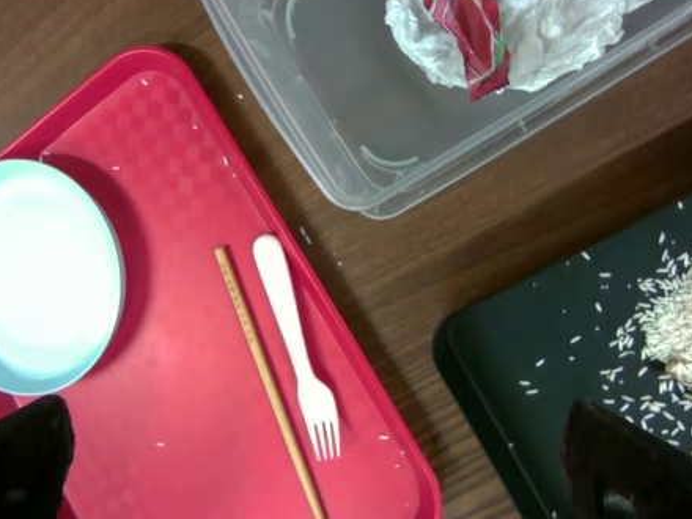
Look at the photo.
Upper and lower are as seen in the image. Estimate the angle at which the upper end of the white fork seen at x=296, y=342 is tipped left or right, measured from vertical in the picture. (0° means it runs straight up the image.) Left by 18°
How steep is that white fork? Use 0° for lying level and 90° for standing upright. 1°
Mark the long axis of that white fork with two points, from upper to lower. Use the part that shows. x=262, y=235 and x=333, y=458
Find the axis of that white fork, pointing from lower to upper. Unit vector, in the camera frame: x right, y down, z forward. [-0.30, -0.95, -0.04]
